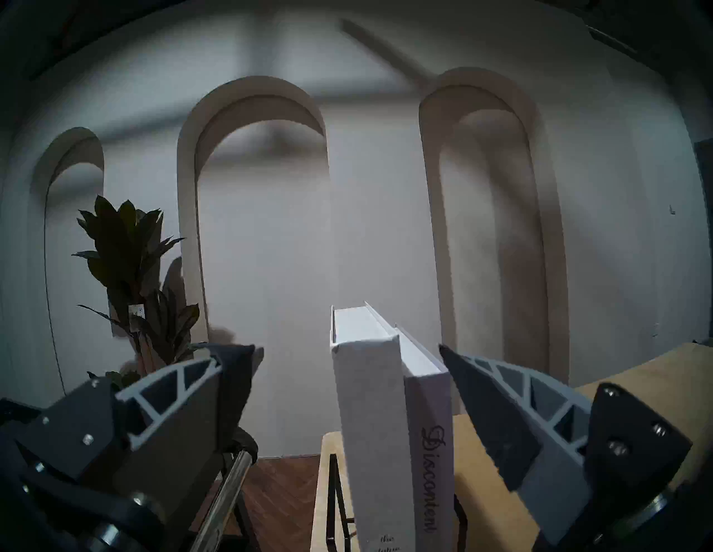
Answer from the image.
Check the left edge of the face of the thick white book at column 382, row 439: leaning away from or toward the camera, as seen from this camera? Toward the camera.
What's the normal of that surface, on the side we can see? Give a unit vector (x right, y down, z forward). [0.12, 0.03, -0.99]
